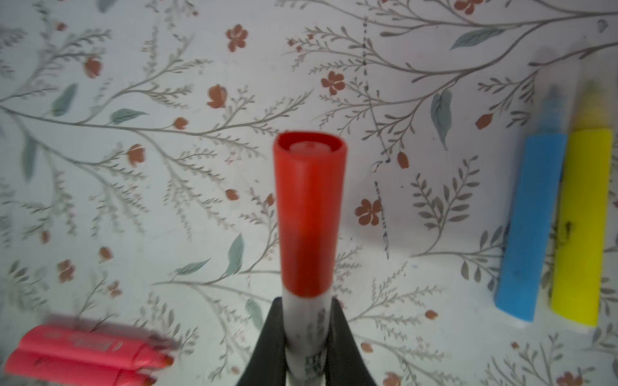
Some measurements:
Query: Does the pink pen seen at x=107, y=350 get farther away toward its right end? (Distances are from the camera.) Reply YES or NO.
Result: NO
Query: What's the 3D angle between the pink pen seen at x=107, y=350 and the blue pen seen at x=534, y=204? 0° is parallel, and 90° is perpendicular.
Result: 82°
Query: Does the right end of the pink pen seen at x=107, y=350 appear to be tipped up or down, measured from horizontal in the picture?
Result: down
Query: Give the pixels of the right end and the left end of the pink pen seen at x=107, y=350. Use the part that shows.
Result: x=172, y=363 and x=25, y=334
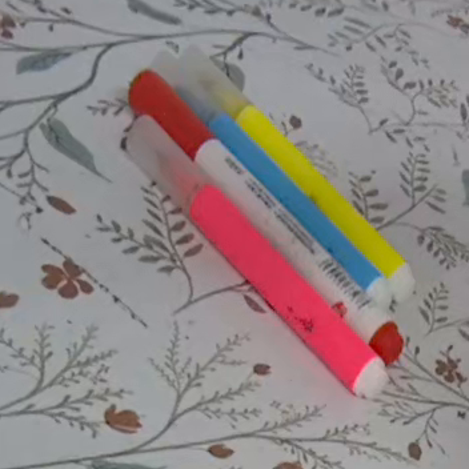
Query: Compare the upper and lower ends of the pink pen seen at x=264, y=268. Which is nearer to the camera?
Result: lower
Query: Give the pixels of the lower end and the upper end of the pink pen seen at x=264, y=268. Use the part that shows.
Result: x=378, y=390 and x=130, y=125
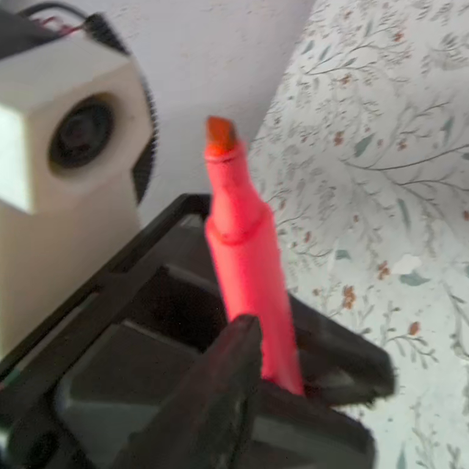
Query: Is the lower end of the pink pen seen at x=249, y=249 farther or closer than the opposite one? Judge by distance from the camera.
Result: farther
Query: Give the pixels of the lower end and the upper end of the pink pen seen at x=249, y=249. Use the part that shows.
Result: x=294, y=398 and x=208, y=117
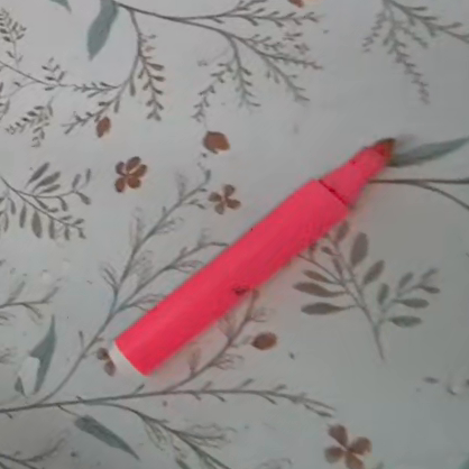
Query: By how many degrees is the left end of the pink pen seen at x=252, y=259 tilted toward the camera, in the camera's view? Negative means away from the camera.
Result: -2
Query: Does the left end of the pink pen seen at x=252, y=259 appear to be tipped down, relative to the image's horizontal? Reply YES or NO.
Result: YES
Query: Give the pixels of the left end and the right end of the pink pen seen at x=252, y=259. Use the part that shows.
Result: x=124, y=361 and x=395, y=144
